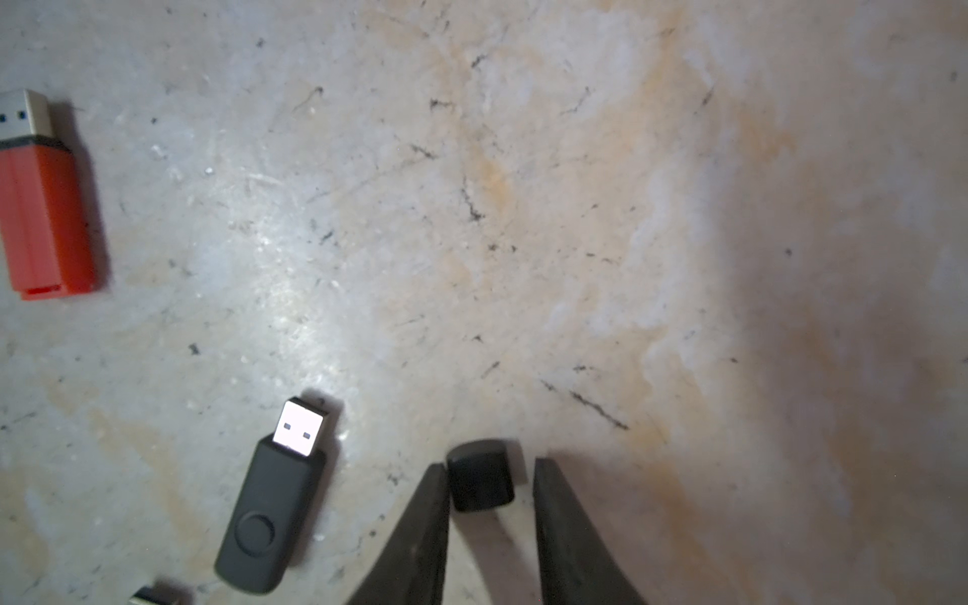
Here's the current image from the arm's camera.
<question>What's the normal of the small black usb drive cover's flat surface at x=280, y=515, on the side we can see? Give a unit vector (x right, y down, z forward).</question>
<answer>x=0.01, y=0.06, z=-1.00</answer>
